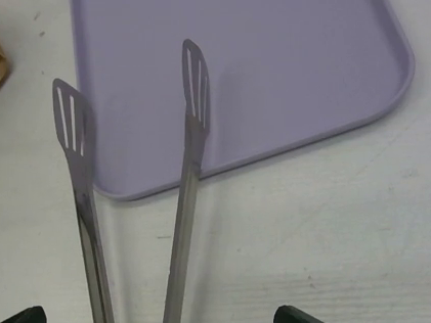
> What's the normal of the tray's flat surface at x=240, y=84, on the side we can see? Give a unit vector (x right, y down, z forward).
x=-0.26, y=-0.49, z=-0.83
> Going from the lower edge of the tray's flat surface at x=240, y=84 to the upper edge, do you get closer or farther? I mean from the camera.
Farther.
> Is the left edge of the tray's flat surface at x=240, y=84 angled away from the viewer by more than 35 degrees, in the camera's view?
No.
